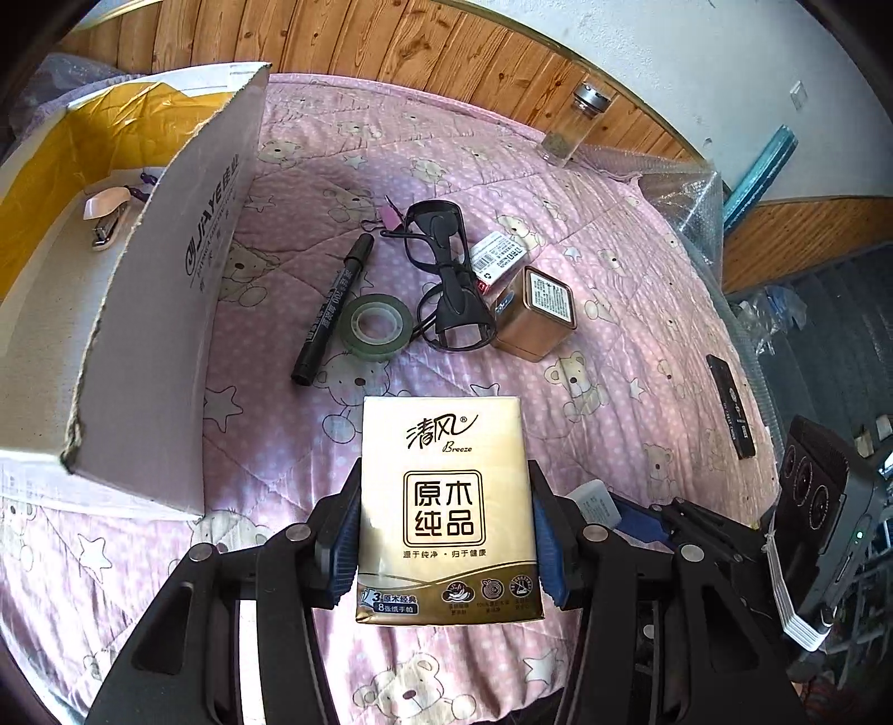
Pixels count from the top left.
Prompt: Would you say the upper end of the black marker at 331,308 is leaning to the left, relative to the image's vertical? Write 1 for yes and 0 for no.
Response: 0

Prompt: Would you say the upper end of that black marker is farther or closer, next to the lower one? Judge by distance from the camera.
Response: farther

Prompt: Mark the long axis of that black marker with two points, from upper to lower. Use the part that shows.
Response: 368,234 and 299,384

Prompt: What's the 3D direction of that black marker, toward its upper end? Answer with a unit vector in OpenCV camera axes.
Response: (0.15, -0.82, 0.55)

